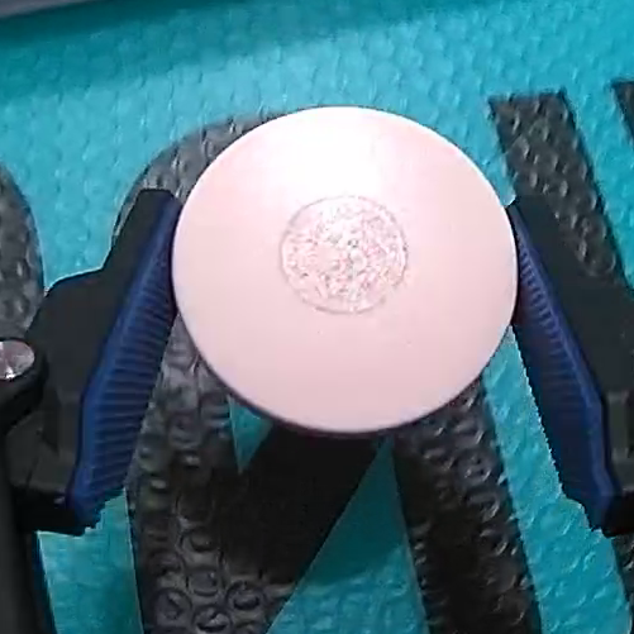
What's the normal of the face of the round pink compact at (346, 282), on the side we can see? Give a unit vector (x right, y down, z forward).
x=0.05, y=-0.20, z=-0.98
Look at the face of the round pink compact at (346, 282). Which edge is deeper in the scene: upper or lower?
Upper.
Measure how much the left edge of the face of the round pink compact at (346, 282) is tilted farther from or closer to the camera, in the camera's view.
5° closer.
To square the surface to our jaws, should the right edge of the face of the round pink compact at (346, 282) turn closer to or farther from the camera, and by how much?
Turn it 3° closer to the camera.
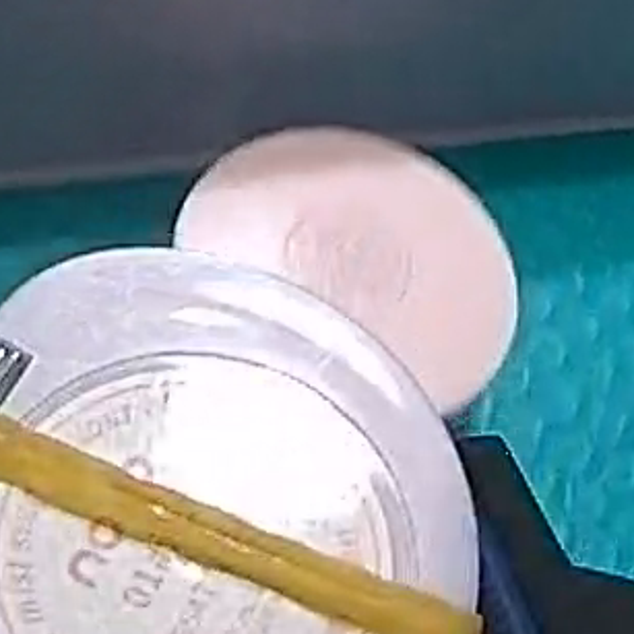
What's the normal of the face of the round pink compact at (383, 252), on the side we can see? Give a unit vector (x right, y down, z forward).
x=0.27, y=-0.51, z=-0.81
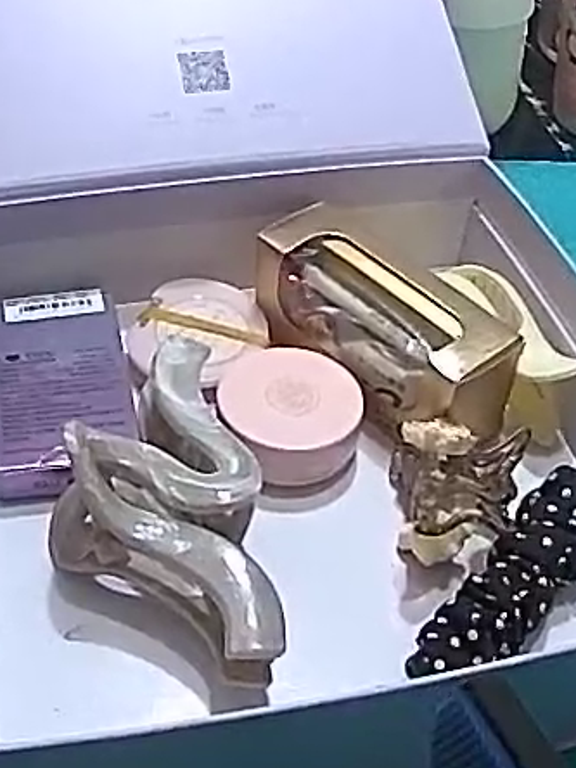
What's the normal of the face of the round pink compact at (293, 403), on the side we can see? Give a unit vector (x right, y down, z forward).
x=0.10, y=-0.69, z=-0.72
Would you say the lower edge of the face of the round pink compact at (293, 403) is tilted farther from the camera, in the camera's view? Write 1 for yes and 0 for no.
0
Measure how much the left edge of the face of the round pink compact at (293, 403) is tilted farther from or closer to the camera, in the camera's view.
8° closer.
